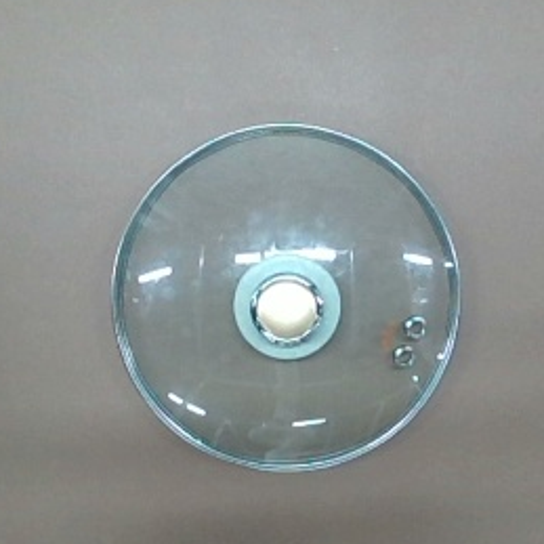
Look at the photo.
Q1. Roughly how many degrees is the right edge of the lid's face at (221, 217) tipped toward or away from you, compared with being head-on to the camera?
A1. 5 degrees toward

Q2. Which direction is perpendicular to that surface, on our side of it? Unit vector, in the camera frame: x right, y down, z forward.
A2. x=-0.02, y=0.04, z=-1.00

